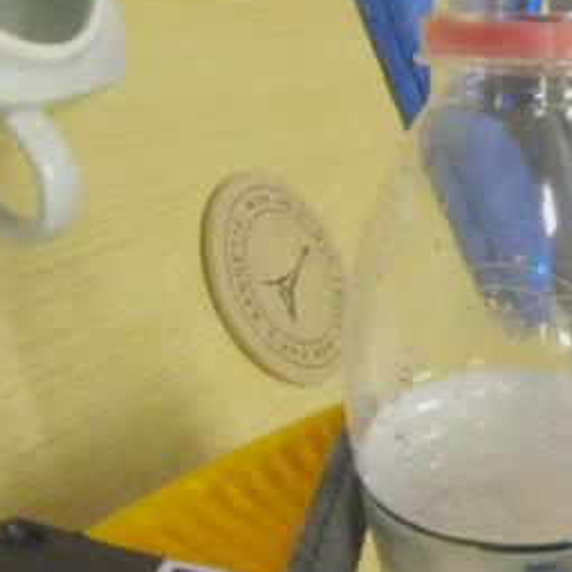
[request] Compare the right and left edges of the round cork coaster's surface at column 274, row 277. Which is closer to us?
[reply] the left edge
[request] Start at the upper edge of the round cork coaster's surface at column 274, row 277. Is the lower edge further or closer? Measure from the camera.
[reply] closer
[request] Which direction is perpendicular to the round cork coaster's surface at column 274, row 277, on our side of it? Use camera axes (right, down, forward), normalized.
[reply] (0.75, -0.33, -0.58)
